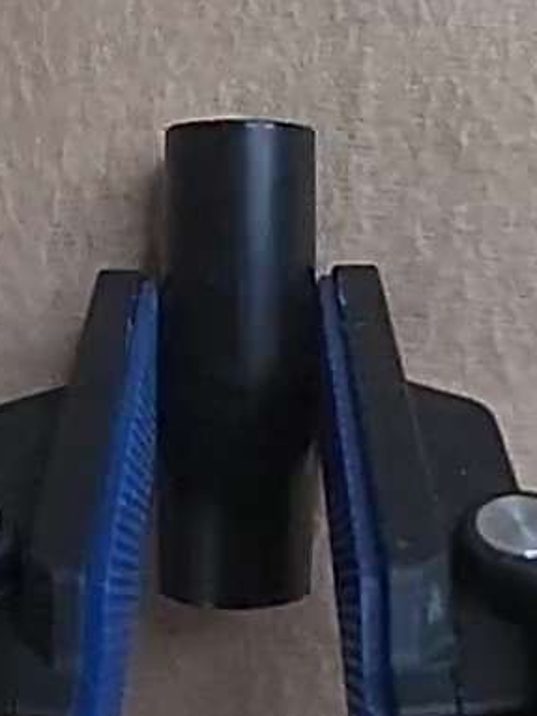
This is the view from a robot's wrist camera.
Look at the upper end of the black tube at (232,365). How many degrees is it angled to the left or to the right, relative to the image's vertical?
1 deg to the right

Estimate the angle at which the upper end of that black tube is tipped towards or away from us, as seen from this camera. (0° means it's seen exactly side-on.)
7 deg towards us

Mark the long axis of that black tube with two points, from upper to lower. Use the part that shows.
(235,118) and (230,610)

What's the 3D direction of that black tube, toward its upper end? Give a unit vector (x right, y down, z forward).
[0.01, -0.99, -0.11]

